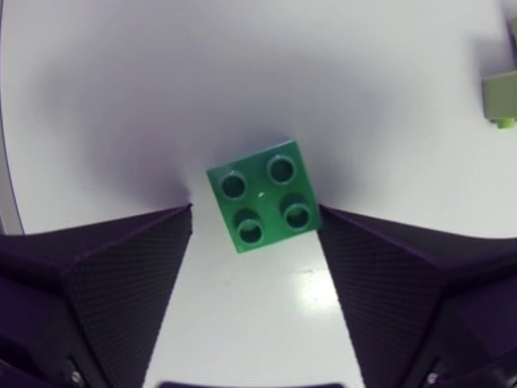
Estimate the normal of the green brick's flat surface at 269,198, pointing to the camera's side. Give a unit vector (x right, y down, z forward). (-0.03, 0.20, -0.98)
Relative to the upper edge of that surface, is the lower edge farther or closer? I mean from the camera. farther
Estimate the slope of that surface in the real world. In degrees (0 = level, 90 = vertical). 1°
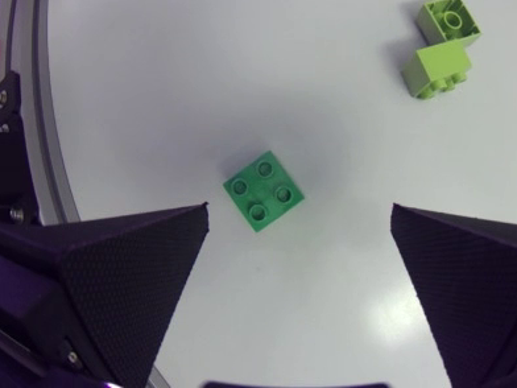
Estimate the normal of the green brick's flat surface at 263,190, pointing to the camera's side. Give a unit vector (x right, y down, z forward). (-0.20, 0.03, -0.98)
